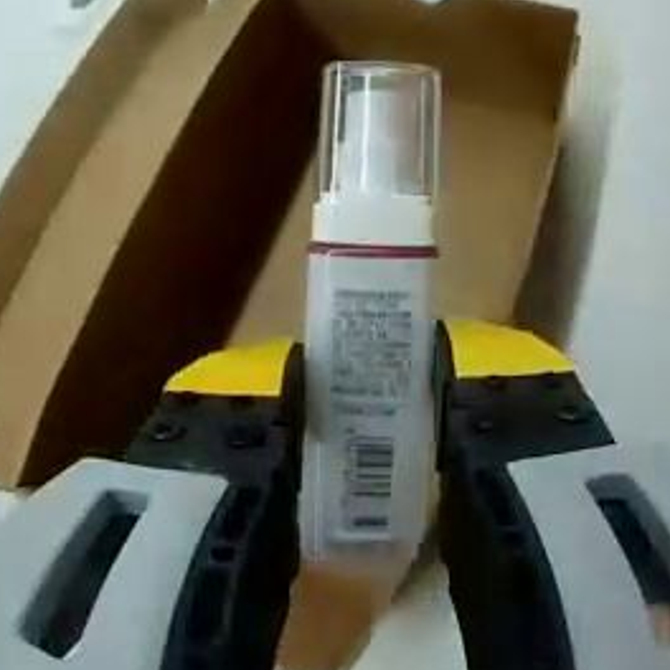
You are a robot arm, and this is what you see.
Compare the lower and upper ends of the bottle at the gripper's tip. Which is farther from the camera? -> the lower end
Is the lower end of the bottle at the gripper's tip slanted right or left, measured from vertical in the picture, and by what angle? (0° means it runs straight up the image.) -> left by 1°
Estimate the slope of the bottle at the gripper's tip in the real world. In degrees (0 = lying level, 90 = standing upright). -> 15°
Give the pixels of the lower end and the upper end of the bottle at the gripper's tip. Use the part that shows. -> (x=368, y=570) and (x=373, y=64)
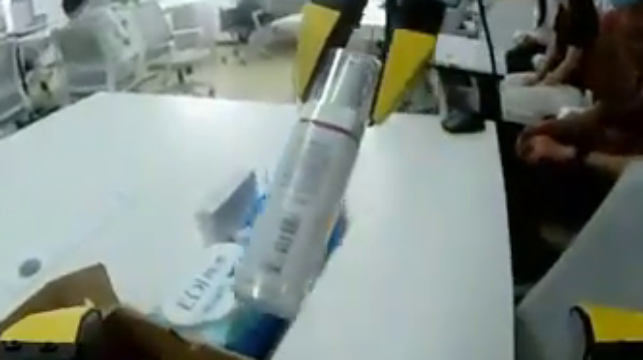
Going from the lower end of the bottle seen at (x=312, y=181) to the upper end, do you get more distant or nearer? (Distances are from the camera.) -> more distant
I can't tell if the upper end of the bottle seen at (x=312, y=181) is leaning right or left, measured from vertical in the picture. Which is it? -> right
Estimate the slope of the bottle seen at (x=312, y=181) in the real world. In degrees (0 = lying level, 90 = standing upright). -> 42°
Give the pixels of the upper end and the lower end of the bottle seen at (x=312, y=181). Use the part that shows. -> (x=356, y=50) and (x=268, y=313)
